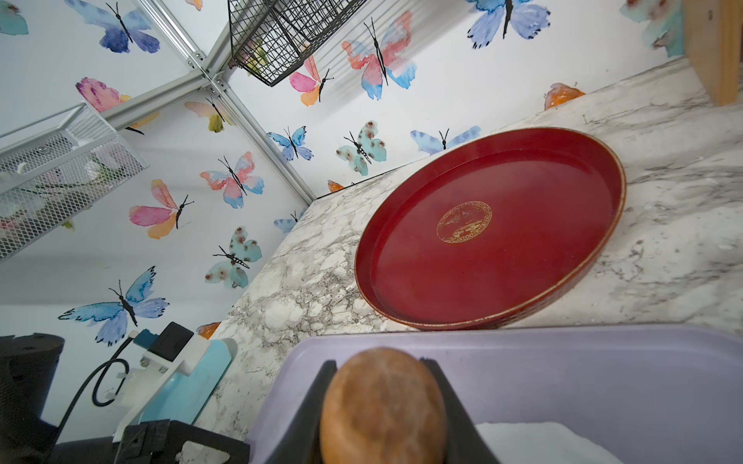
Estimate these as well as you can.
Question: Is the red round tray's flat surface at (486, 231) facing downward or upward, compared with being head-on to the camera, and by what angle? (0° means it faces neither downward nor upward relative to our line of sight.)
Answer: Up by 47 deg

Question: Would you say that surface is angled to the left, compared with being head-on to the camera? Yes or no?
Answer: Yes

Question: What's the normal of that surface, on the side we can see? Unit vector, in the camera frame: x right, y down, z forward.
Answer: (-0.54, -0.70, -0.47)

